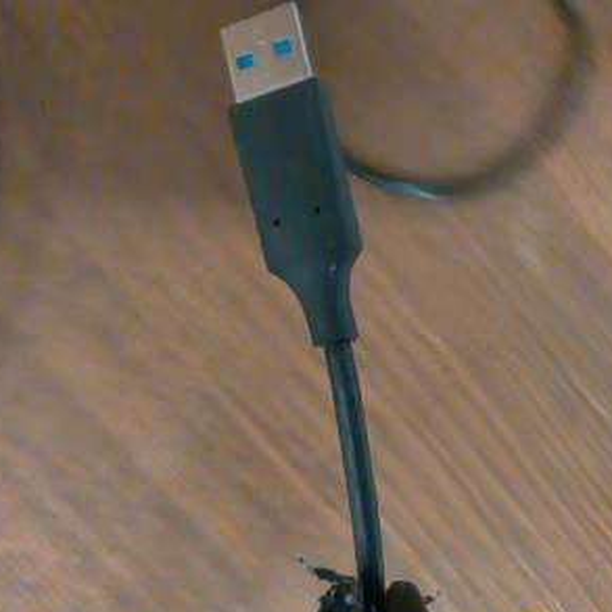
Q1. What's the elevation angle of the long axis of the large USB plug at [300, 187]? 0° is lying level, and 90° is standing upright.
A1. 0 degrees

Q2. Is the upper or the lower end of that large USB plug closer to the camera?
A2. lower

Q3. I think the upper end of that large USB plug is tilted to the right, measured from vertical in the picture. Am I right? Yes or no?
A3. no

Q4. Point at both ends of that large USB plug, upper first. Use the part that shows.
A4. [257, 9] and [338, 343]

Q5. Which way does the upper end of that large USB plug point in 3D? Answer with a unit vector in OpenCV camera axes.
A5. (-0.23, -0.96, 0.13)

